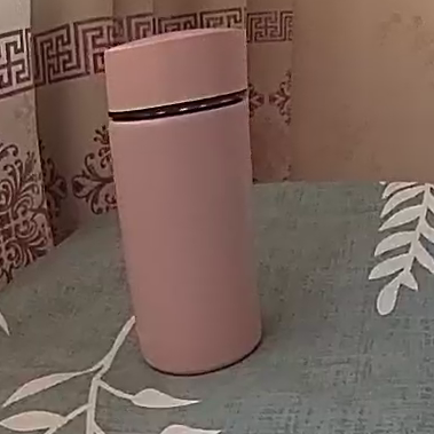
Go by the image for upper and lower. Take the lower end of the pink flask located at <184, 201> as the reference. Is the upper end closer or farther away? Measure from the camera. Closer.
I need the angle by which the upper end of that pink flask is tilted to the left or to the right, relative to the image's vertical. 4 deg to the left.
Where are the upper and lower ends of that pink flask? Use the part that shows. <178, 32> and <203, 371>
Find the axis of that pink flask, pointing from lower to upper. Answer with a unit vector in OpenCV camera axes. (-0.09, -0.95, -0.29)
